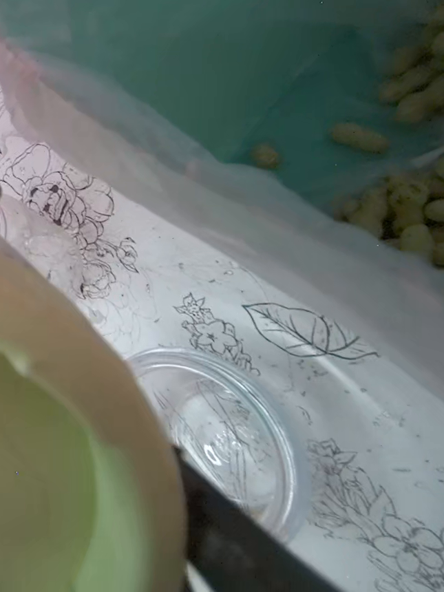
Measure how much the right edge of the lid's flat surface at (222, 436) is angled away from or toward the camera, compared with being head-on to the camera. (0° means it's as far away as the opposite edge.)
Toward by 11°.

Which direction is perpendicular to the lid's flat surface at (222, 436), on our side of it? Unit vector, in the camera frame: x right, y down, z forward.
x=-0.17, y=-0.15, z=-0.97

